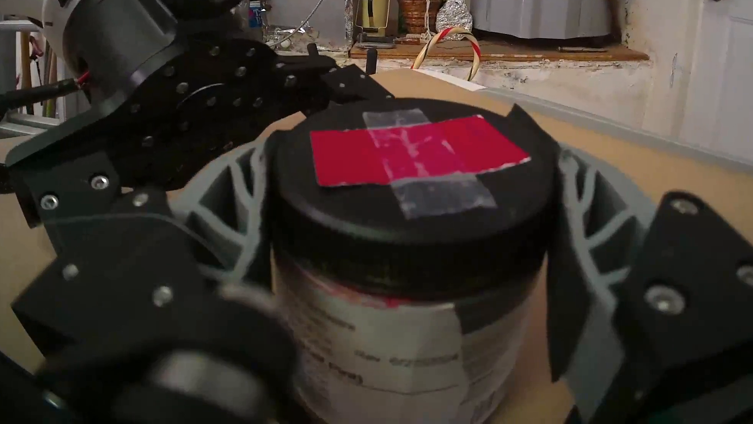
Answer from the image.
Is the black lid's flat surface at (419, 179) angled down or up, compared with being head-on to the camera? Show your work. Normal (right, down, forward): x=0.01, y=-0.67, z=-0.74
Result: Up
